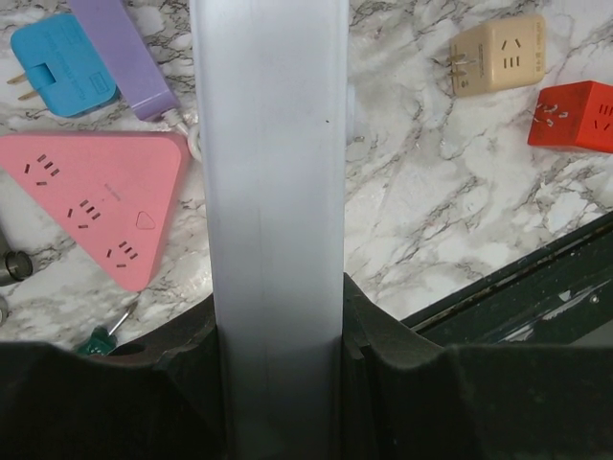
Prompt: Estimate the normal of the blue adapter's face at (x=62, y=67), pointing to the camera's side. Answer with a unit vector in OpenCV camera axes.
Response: [0.17, 0.24, -0.95]

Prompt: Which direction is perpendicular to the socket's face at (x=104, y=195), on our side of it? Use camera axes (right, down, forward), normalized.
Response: [0.07, 0.34, -0.94]

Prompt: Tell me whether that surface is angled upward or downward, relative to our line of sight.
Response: Downward

